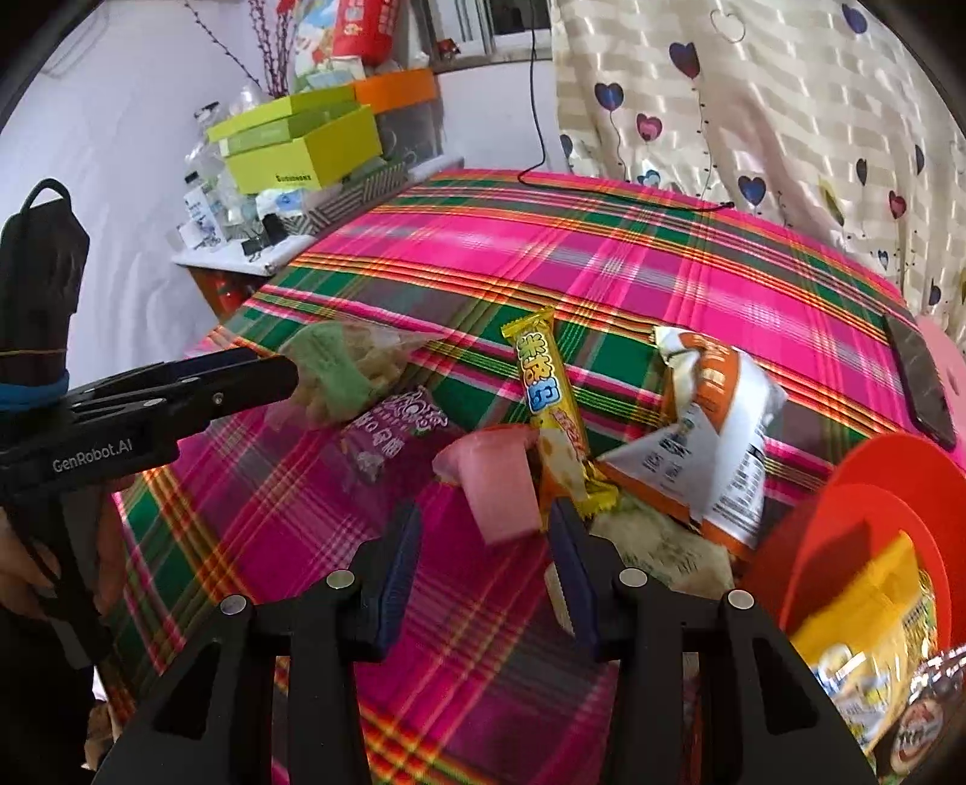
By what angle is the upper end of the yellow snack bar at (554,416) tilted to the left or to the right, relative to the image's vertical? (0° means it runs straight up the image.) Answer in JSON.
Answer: {"direction": "left", "degrees": 15}
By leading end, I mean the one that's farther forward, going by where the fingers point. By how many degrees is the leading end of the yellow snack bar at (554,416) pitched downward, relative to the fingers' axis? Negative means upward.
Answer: -37
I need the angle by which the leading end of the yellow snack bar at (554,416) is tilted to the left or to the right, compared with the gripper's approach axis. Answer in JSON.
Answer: {"direction": "left", "degrees": 7}
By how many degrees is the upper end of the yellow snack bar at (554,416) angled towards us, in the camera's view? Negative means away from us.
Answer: -38
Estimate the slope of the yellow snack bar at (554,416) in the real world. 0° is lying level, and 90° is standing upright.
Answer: 1 degree
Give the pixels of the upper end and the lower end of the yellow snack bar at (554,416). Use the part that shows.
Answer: (525,315) and (580,519)
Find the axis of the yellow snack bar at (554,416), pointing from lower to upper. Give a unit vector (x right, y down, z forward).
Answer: (-0.10, -0.75, 0.65)
